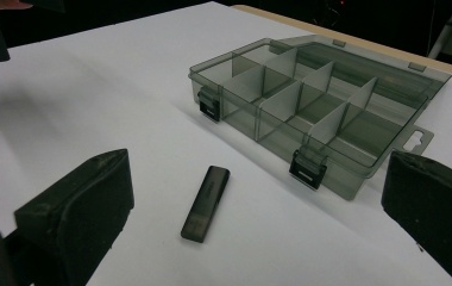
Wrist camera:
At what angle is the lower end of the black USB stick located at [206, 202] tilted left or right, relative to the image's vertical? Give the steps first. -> Ends: lower [190, 240]; upper [221, 167]
Result: 23° left
